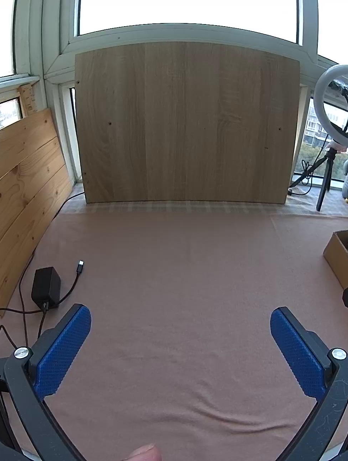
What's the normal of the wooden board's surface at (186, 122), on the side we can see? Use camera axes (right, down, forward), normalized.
x=-0.01, y=0.50, z=-0.87
